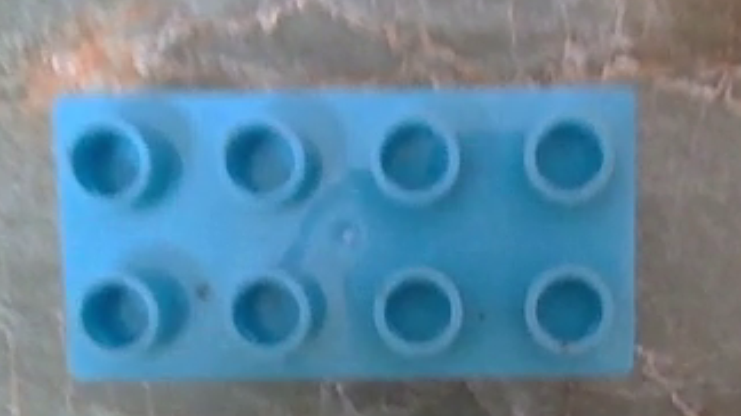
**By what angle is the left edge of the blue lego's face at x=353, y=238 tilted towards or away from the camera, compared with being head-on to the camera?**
6° away

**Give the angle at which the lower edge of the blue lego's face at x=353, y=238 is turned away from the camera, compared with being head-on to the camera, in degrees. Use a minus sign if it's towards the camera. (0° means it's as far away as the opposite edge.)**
-1

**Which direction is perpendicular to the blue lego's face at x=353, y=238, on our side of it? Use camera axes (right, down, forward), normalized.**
[-0.09, -0.04, -0.99]

